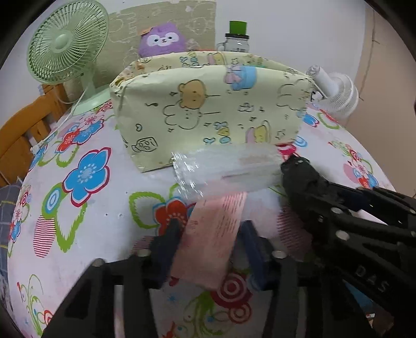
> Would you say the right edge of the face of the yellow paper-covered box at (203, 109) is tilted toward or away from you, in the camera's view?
Away from me
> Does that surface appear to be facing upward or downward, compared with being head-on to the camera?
Downward
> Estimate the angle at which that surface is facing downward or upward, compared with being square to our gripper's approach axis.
Downward by 39°
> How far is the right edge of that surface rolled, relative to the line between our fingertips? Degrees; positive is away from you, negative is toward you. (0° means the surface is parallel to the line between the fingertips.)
17
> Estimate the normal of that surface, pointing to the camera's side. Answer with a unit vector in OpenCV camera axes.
(0.30, 0.74, -0.61)
